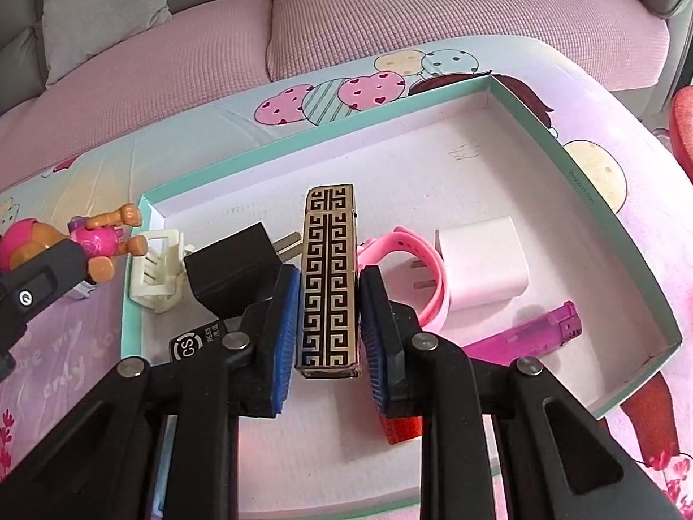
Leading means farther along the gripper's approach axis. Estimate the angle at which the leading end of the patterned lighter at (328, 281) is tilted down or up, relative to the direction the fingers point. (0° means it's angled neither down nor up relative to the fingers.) 28 degrees up
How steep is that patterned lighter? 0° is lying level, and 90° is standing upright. 7 degrees
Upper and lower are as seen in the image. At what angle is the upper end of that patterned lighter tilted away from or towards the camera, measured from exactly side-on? 34 degrees away
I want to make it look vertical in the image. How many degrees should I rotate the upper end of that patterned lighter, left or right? 0 degrees
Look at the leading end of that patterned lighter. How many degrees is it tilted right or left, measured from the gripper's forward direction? 0 degrees
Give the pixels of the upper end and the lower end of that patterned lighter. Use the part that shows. (327, 185) and (328, 378)
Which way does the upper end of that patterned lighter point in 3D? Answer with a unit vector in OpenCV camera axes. [-0.04, -0.82, 0.57]
